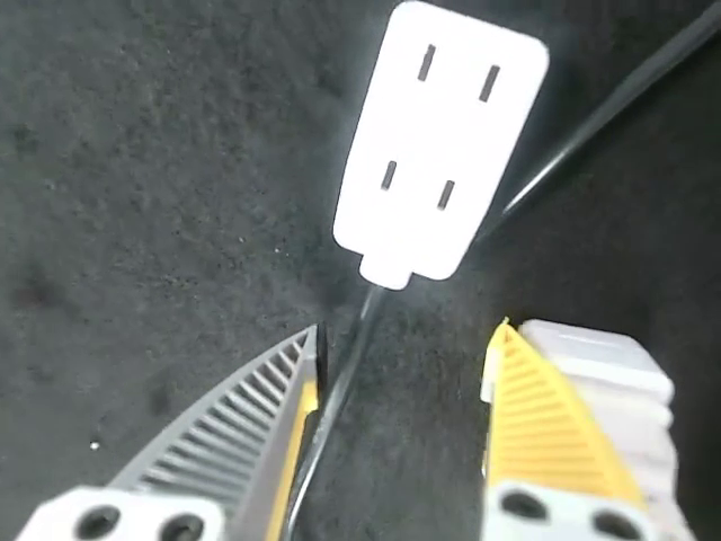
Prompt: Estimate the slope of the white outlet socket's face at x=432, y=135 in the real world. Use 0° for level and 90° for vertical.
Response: 2 degrees.

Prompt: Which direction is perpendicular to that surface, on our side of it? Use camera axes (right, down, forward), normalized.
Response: x=-0.16, y=0.32, z=-0.93

